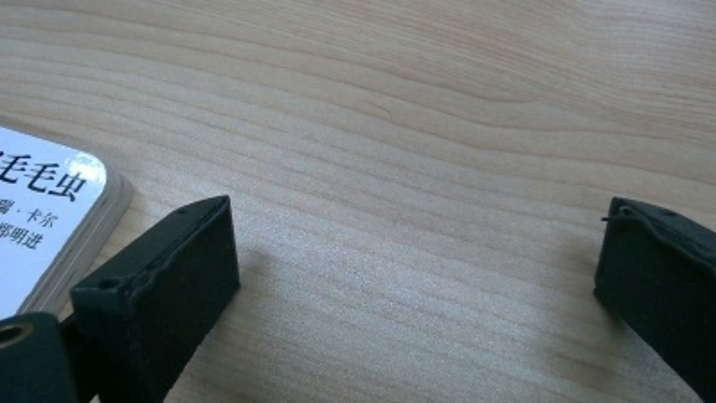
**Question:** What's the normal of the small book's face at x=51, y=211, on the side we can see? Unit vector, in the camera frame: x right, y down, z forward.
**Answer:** x=-0.03, y=-0.42, z=-0.91

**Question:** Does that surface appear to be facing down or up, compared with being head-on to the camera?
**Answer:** Up

